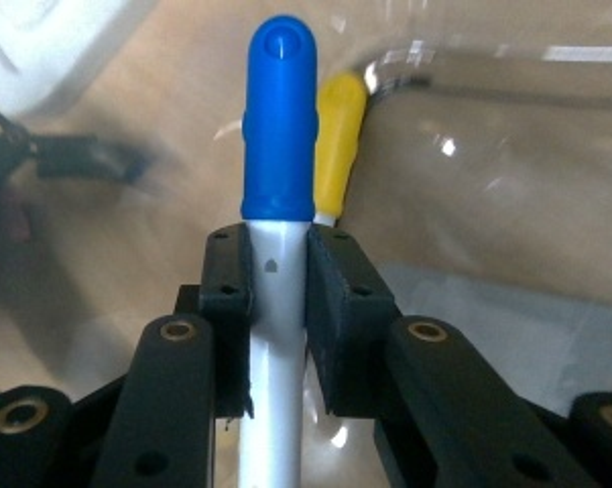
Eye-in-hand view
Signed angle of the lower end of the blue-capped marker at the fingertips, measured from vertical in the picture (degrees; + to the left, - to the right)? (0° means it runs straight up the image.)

1

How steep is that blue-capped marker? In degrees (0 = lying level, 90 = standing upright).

6 degrees

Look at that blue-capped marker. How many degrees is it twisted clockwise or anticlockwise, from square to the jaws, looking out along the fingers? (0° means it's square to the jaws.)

0 degrees

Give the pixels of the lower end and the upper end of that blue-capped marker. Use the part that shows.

(282,220) and (285,17)

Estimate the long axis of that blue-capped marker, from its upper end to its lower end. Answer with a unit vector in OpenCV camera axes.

x=-0.02, y=0.99, z=0.11

